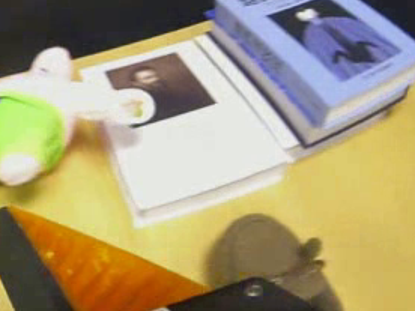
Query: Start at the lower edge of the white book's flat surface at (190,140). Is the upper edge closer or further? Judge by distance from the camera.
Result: further
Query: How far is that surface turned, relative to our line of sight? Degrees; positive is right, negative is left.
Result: 1
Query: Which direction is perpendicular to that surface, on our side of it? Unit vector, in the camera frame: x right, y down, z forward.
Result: x=0.05, y=-0.66, z=-0.75
